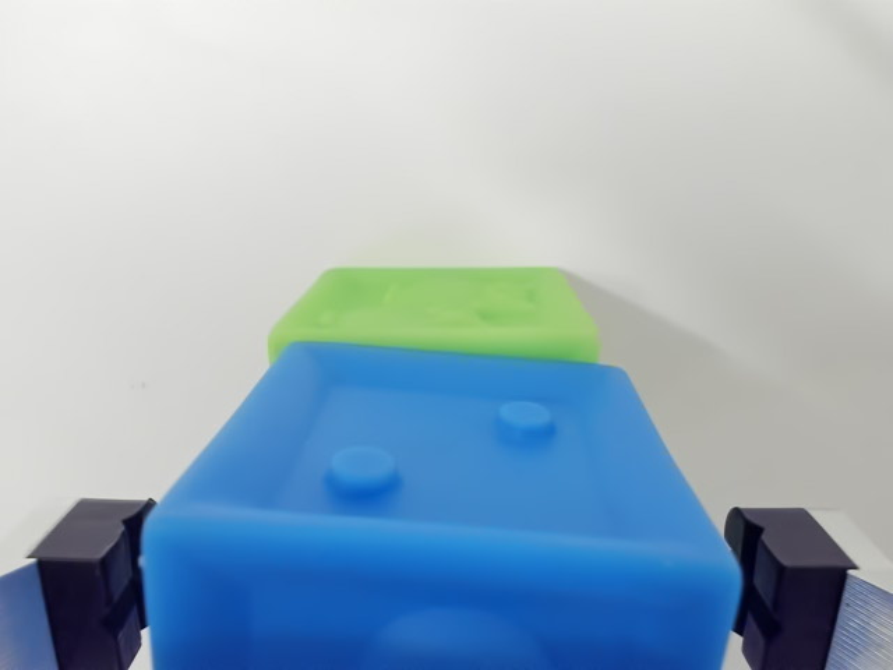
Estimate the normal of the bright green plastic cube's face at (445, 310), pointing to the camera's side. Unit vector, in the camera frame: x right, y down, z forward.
(0.00, -0.95, -0.32)
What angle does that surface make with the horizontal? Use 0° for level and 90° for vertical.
88°.
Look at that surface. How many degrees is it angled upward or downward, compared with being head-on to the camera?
Upward by 74°.
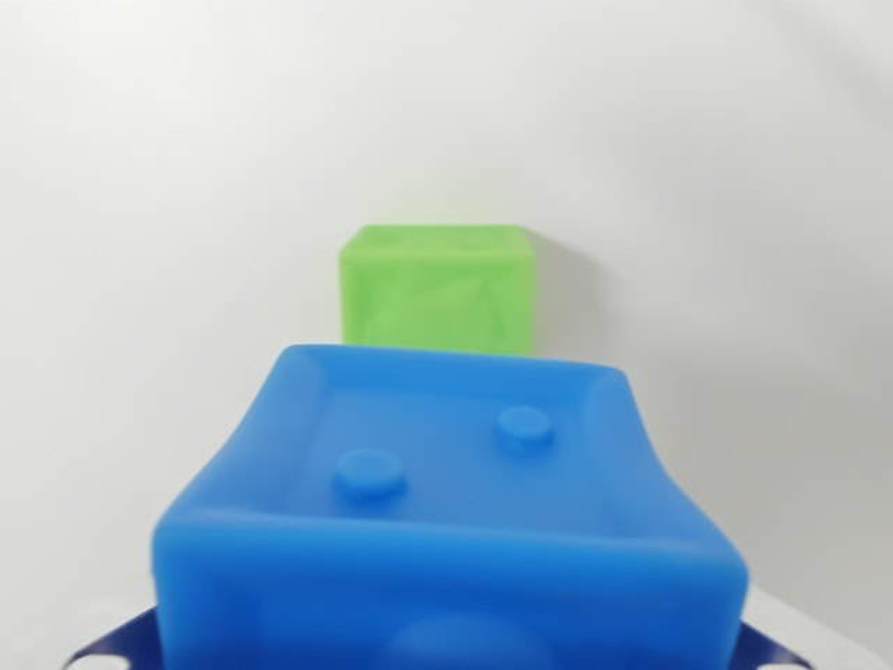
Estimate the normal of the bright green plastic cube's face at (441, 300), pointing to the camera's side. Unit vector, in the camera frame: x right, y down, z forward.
(-0.01, 0.28, -0.96)
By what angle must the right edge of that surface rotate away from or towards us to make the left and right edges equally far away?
Turn it away from us by 1°.
